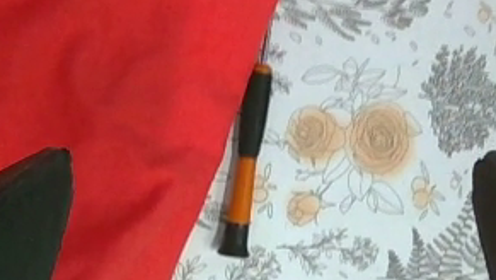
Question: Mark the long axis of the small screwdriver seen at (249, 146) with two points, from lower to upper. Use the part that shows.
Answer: (232, 256) and (266, 38)

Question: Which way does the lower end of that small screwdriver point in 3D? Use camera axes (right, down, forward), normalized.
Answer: (-0.16, 0.99, 0.01)

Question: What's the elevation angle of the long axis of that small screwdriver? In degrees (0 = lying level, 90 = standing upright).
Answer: 0°.

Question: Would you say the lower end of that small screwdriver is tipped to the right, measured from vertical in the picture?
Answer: No.

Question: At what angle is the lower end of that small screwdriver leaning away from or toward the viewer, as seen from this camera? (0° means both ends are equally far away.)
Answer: 1° away.

